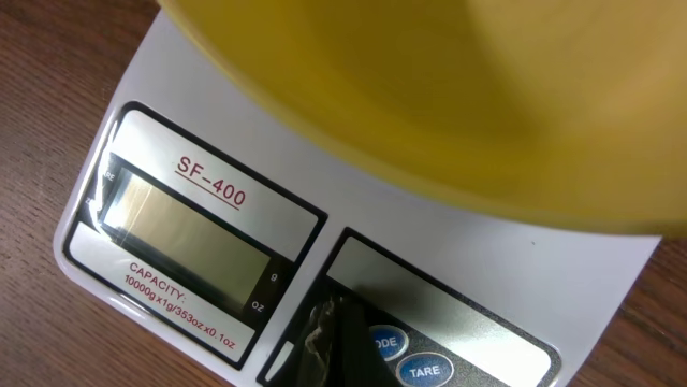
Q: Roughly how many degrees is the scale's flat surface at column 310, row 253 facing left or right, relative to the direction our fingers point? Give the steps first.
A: Normal (right, down, forward): (-0.12, 0.09, -0.99)
Fingers: (0.00, -0.44, 0.90)
Result: Left by 8 deg.
